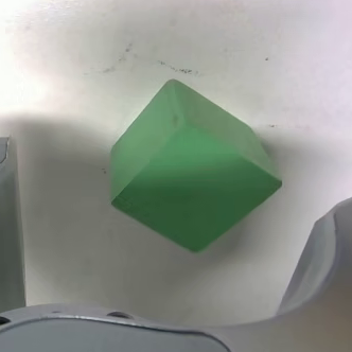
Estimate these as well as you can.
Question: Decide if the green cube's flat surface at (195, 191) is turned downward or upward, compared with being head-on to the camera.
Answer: Down

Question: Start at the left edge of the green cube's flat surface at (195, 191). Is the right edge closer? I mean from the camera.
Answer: No

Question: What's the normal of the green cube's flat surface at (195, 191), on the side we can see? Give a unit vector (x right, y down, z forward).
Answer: x=0.12, y=0.53, z=-0.84

